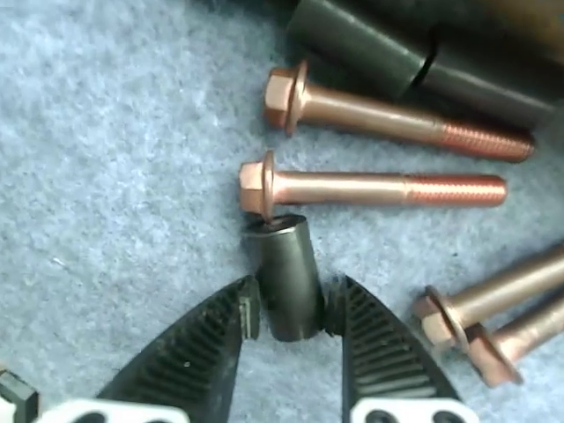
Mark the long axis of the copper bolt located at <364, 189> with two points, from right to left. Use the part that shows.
<507, 193> and <239, 185>
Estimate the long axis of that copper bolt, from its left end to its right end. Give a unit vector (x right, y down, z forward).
x=1.00, y=0.03, z=0.03
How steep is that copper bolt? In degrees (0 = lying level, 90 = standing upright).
5 degrees
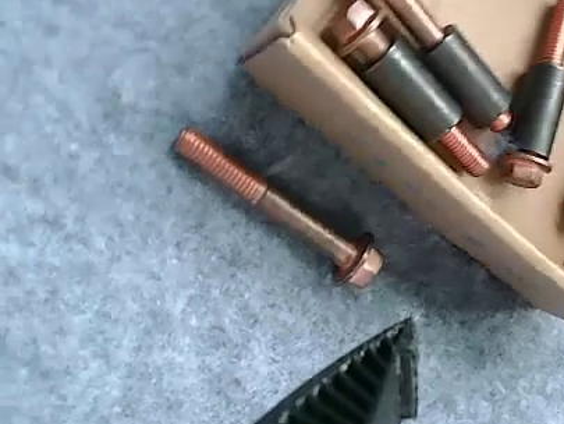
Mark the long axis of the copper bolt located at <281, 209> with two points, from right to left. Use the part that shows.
<377, 274> and <176, 137>
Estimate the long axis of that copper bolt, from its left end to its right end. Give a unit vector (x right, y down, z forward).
x=0.80, y=0.56, z=0.21
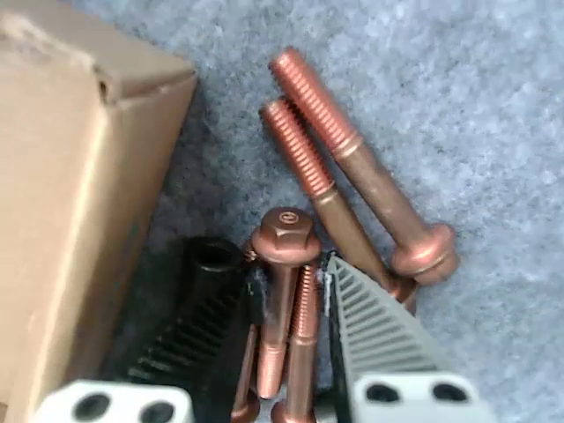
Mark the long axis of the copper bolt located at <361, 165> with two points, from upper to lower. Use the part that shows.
<280, 53> and <443, 279>
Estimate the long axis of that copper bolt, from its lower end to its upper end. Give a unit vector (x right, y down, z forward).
x=-0.61, y=-0.77, z=-0.19
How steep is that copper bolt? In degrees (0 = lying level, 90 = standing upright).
7 degrees
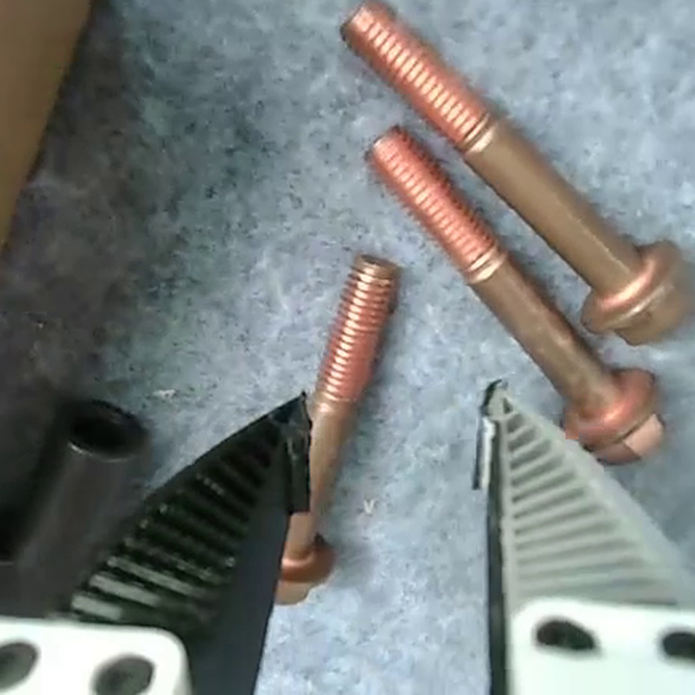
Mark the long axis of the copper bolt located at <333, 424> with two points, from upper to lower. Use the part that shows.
<371, 256> and <292, 606>
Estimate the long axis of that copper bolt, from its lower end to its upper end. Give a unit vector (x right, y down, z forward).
x=0.20, y=-0.88, z=-0.42
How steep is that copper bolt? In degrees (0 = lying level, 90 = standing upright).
0 degrees
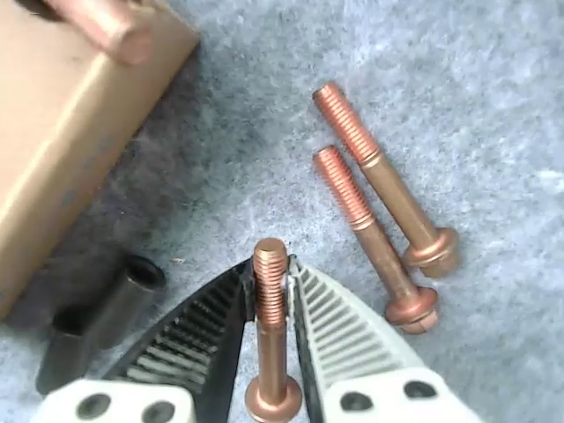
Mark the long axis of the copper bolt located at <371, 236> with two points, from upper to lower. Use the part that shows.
<321, 149> and <425, 330>
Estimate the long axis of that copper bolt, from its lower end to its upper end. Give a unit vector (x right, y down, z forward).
x=-0.51, y=-0.83, z=-0.23
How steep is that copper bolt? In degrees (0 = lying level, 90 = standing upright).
2 degrees
